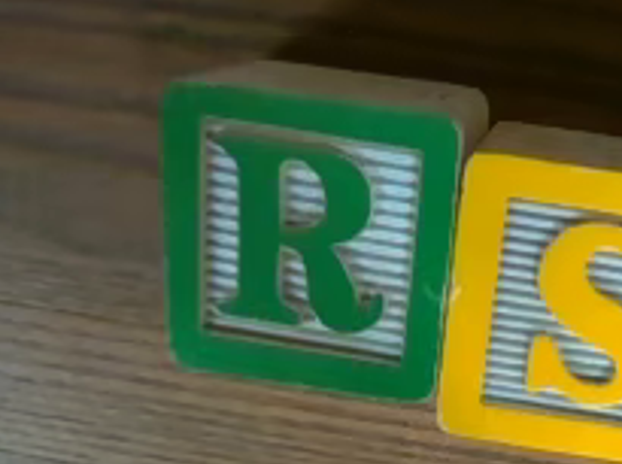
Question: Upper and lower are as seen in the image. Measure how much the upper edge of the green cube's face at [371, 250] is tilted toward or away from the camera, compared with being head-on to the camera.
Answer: Toward the camera by 12°

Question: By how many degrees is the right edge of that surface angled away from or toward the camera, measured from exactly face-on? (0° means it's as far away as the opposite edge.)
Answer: Toward the camera by 12°

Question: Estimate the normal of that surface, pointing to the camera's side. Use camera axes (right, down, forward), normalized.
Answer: (-0.25, 0.19, -0.95)

